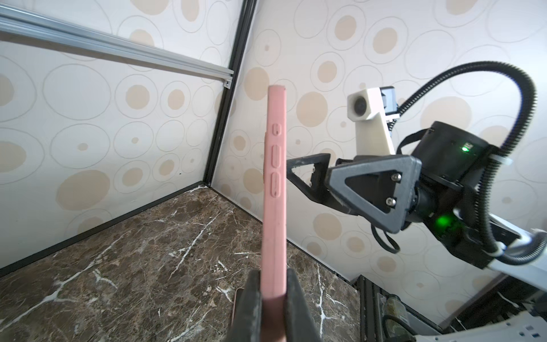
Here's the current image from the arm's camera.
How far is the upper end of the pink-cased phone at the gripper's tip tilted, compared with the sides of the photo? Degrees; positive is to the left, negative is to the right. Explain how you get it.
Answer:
Ends: upper x=278, y=85; lower x=270, y=341
Result: -2
